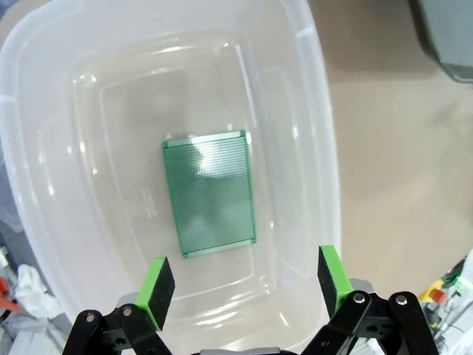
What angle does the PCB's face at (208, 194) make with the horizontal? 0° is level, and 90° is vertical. 0 deg.
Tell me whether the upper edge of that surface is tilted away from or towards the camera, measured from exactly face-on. Towards.
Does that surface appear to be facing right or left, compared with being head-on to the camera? Right.
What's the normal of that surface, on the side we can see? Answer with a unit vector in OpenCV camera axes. [0.25, 0.18, -0.95]
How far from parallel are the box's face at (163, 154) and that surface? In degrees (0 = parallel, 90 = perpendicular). 0 deg.
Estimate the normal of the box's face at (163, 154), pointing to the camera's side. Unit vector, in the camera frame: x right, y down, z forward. [0.24, 0.18, -0.95]
